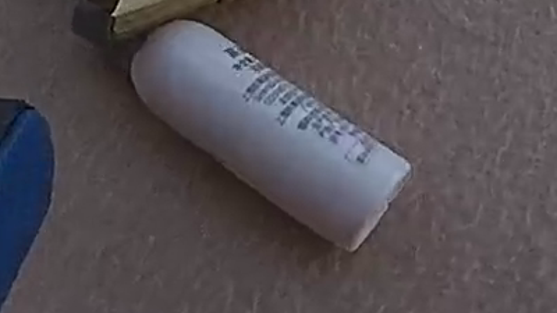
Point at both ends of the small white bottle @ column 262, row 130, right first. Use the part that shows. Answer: column 380, row 219 and column 147, row 37
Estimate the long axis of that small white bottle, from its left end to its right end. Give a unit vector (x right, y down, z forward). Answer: (0.78, 0.61, -0.15)
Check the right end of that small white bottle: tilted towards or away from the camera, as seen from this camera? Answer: towards
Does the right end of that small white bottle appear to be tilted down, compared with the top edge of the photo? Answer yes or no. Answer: yes
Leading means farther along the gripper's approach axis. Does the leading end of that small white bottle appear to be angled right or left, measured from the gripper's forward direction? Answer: left
